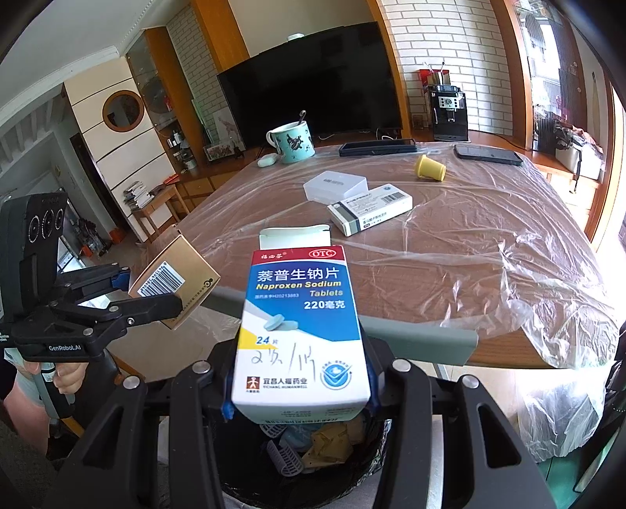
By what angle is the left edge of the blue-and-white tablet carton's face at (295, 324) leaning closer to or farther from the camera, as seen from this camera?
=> 6° farther from the camera.
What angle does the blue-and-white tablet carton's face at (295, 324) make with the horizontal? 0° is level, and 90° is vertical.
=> 12°.
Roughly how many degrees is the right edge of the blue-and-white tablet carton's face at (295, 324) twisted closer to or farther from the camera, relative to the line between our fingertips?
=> 5° closer to the camera.
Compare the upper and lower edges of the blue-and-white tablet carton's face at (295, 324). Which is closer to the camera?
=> The lower edge.
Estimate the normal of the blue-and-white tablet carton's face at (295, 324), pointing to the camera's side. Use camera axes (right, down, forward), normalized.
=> x=-0.04, y=-0.72, z=-0.69
